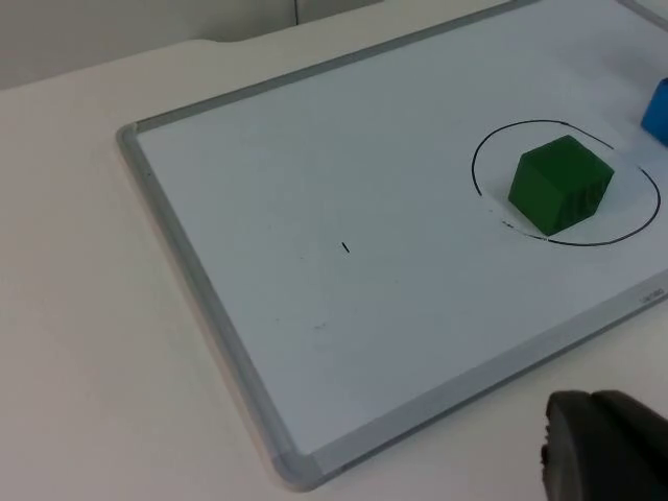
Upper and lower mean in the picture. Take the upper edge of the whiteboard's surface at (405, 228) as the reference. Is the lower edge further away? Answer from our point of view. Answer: Nope.
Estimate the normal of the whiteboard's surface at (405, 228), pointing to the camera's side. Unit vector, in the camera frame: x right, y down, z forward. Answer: (-0.04, -0.66, -0.75)
